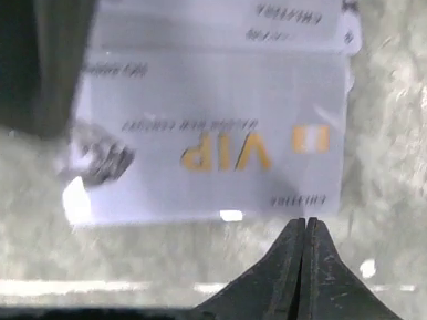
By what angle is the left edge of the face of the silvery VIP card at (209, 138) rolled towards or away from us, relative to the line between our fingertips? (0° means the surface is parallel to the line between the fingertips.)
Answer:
10° towards
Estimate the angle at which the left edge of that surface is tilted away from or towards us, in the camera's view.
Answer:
4° away
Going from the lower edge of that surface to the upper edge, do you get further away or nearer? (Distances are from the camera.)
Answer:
nearer
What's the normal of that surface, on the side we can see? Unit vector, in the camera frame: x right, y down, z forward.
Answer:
[-0.05, 0.40, -0.92]
